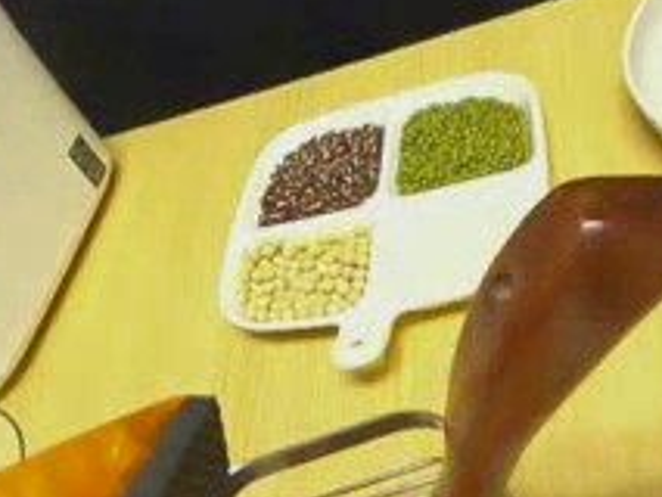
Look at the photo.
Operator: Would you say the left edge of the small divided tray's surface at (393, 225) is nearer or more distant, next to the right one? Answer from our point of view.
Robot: More distant
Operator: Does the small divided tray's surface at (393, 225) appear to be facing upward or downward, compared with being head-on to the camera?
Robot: Up
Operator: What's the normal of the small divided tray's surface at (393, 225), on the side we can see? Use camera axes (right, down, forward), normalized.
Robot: x=-0.44, y=-0.64, z=-0.63
